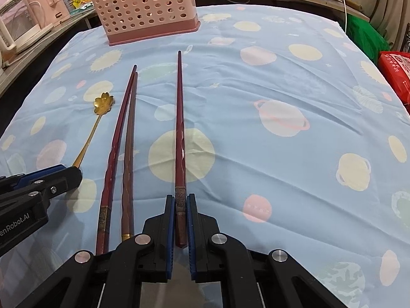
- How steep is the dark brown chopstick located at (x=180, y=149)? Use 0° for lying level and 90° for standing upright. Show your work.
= Ends: upper (x=179, y=51); lower (x=181, y=247)
Axis, lower to upper (right, down, forward): [-0.08, -0.82, 0.56]
Up: [-0.09, -0.55, -0.83]
Result: 1°
